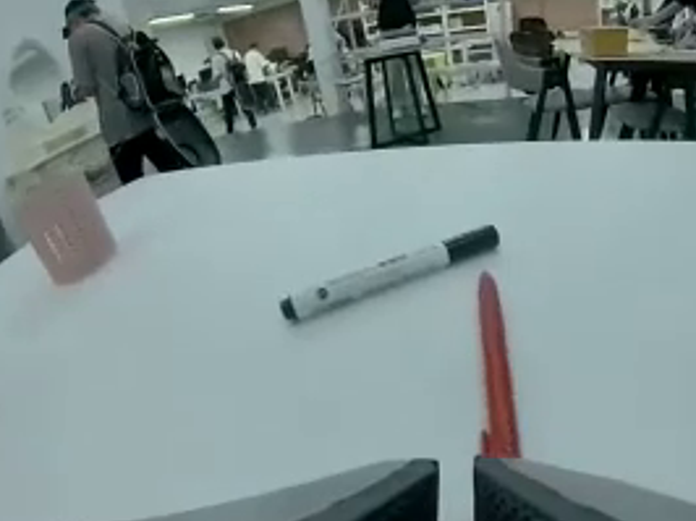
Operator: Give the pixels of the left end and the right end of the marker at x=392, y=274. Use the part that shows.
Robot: x=281, y=314 and x=498, y=235
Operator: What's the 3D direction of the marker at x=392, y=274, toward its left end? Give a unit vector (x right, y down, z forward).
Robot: [-0.94, 0.33, -0.06]
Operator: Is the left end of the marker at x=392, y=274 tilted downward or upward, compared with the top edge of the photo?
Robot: Down
